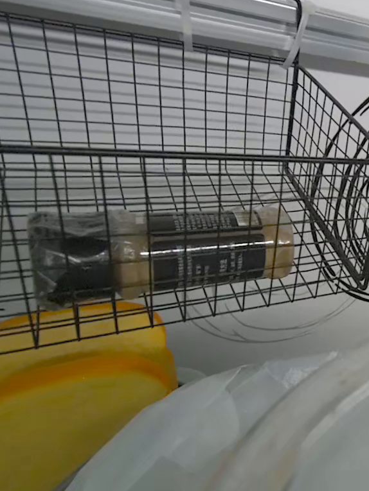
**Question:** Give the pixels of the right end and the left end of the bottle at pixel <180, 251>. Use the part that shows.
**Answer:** <294, 241> and <31, 265>

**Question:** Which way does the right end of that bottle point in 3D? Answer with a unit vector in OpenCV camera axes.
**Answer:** (0.98, -0.09, 0.15)

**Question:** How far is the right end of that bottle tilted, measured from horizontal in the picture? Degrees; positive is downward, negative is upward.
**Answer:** -5

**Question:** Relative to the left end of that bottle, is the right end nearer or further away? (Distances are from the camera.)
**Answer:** Further away

